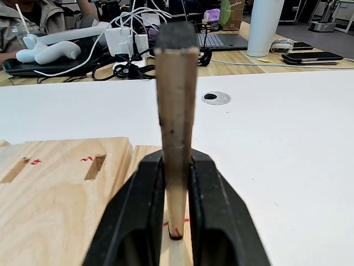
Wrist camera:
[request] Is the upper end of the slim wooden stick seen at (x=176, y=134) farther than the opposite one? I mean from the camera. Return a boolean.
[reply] False
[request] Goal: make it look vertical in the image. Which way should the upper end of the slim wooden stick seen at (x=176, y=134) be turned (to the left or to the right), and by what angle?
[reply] 0 degrees.
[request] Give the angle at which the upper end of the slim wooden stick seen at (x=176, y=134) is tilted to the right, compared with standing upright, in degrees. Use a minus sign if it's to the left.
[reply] 3
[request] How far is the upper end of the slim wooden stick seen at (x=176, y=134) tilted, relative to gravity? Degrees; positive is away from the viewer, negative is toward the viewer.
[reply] 1
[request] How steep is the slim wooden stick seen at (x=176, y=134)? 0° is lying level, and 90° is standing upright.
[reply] 87 degrees.
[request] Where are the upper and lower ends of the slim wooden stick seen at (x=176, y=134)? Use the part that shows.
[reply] (x=176, y=22) and (x=176, y=239)
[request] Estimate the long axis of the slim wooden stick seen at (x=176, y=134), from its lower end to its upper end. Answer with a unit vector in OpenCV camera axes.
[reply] (0.00, -0.81, -0.59)
